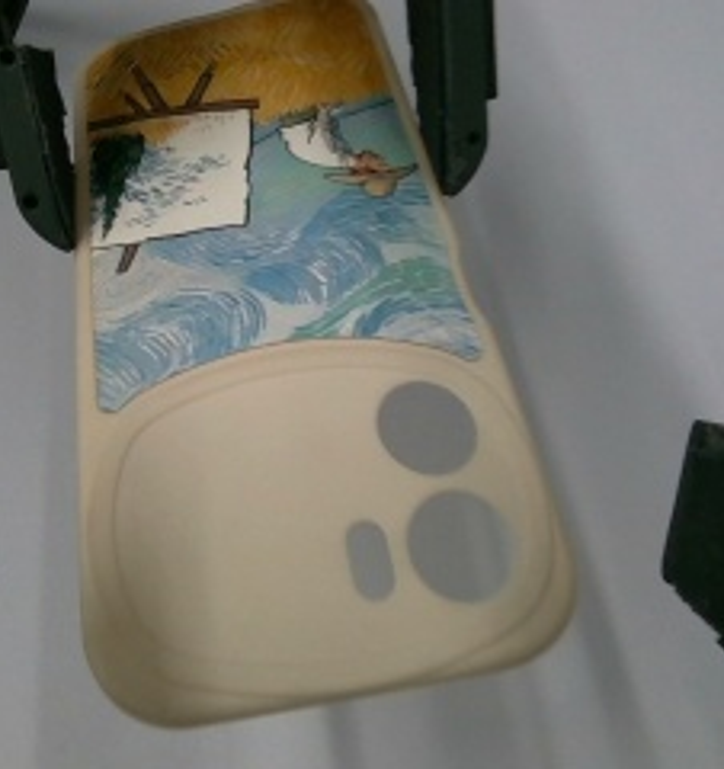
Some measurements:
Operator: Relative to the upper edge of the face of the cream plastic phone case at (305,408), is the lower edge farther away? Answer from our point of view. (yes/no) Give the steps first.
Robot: Normal (right, down, forward): x=0.11, y=-0.44, z=-0.89
Result: No
